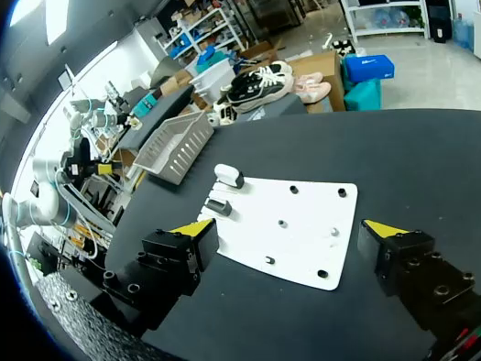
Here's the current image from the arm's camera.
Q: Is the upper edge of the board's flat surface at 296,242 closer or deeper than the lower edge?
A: Deeper.
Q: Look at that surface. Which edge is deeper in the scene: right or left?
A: Left.
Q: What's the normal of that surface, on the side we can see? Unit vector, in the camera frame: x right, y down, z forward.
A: [-0.55, -0.53, -0.64]
